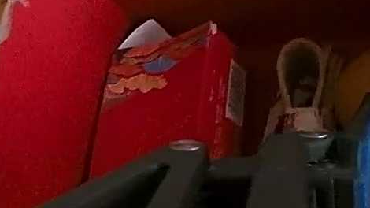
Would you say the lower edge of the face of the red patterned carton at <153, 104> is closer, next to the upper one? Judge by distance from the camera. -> yes
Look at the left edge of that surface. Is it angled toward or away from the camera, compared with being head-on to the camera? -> away
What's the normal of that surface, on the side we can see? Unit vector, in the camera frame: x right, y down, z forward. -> (-0.56, -0.42, -0.72)
